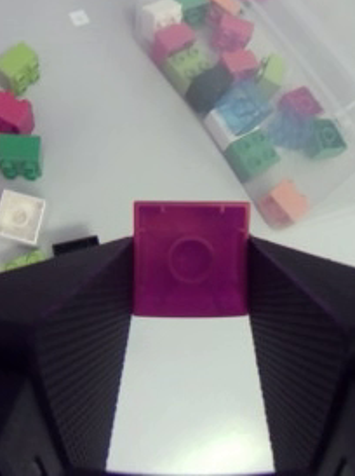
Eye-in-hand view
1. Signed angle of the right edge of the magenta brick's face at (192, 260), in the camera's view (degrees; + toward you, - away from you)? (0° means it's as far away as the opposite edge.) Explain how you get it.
Normal (right, down, forward): x=-0.03, y=0.15, z=-0.99
Result: 0
